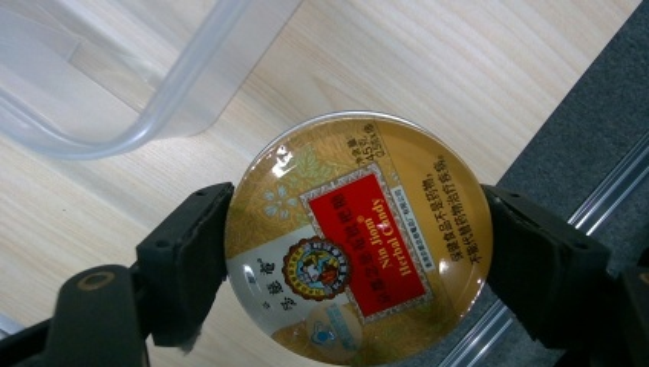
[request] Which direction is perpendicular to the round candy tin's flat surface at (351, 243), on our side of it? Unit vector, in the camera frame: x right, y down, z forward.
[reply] (-0.02, 0.20, -0.98)
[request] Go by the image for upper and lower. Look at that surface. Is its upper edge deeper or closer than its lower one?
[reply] closer
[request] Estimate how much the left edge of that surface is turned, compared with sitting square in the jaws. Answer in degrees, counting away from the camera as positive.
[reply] 1
